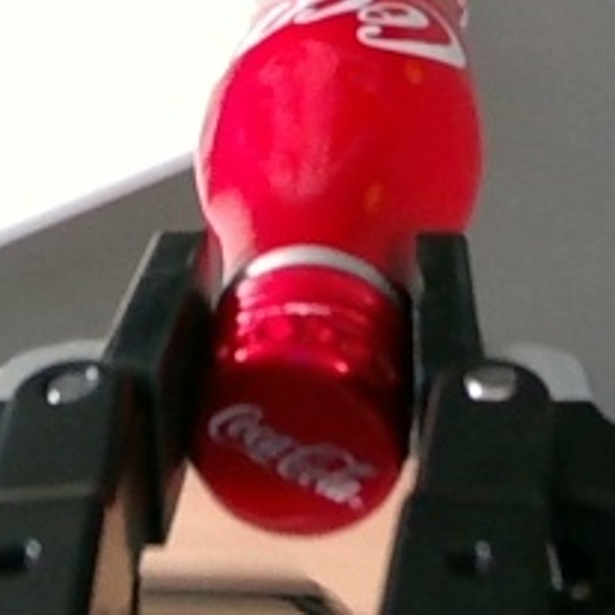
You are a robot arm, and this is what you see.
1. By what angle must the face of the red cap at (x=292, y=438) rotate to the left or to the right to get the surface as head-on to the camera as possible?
Turn it right by 10 degrees
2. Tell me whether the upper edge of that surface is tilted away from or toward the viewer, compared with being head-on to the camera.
Toward
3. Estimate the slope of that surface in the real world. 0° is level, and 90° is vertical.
3 degrees
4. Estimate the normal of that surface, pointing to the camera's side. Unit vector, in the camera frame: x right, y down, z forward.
[-0.13, 0.57, -0.81]
